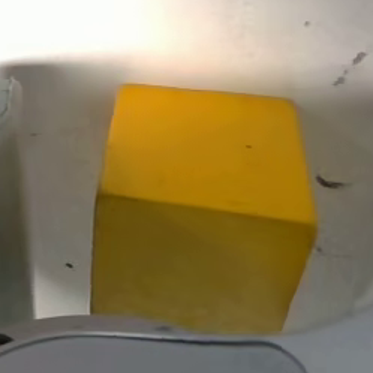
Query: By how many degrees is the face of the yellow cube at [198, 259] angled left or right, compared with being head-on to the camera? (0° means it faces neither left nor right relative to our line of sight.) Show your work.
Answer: Normal (right, down, forward): [-0.04, 0.56, -0.83]
Result: 3 degrees left.
